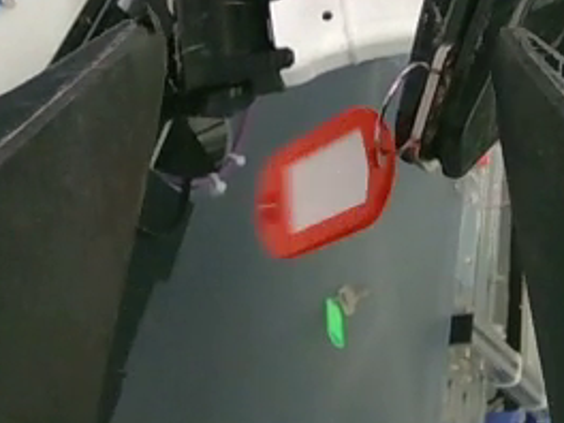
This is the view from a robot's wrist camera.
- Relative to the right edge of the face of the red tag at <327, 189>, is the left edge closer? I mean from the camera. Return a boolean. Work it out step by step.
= Normal (right, down, forward): (-0.68, -0.32, -0.67)
Result: False
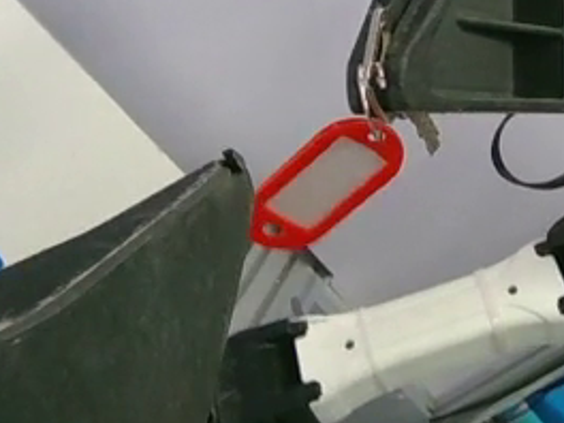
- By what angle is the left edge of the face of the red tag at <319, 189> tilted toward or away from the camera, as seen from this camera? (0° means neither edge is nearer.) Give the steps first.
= Normal (right, down, forward): (-0.07, 0.56, -0.82)
Result: 2° away from the camera.
